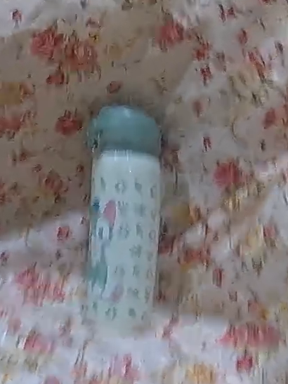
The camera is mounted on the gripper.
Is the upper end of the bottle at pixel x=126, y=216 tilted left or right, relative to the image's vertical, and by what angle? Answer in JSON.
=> {"direction": "right", "degrees": 2}
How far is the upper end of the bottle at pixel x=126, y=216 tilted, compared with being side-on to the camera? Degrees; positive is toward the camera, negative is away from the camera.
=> -2
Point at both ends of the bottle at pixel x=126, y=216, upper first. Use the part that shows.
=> x=126, y=106 and x=118, y=327
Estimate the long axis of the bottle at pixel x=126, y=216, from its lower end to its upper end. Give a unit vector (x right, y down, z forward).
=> (0.06, -0.99, 0.09)
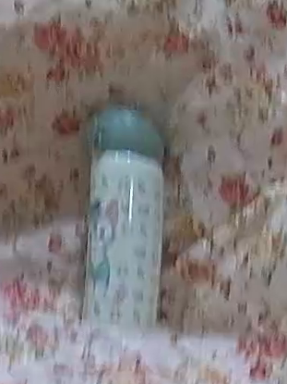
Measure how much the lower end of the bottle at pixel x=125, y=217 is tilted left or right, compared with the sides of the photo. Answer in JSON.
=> {"direction": "left", "degrees": 1}
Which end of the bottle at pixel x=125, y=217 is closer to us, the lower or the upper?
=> the lower end
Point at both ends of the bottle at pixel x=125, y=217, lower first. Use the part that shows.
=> x=119, y=327 and x=124, y=107
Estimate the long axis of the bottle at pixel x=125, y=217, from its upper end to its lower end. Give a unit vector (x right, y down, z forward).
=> (-0.08, 0.97, -0.21)
